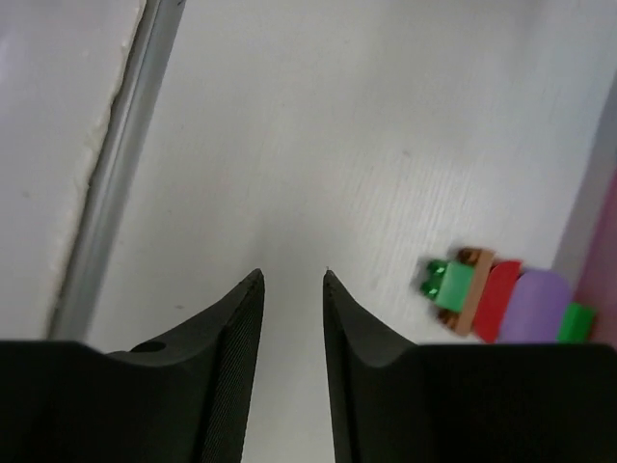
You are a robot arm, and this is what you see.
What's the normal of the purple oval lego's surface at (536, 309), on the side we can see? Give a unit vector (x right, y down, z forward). x=-0.04, y=-0.02, z=-1.00
